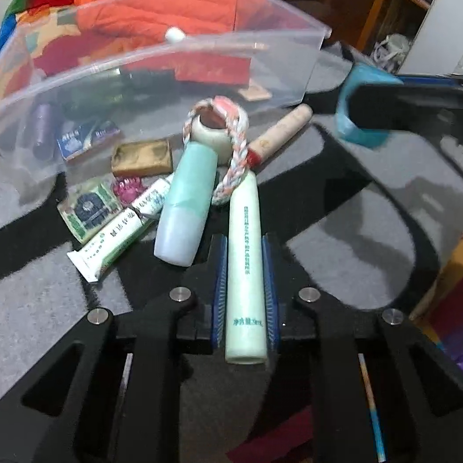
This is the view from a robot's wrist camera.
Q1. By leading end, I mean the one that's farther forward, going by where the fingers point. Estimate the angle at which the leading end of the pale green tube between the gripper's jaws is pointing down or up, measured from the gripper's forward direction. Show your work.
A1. Ends: upper (242, 171); lower (248, 364)
Axis, lower to upper (right, down, forward): x=0.02, y=-0.74, z=0.67
Fingers: x=0.04, y=-0.46, z=0.89
Result: Up by 20 degrees.

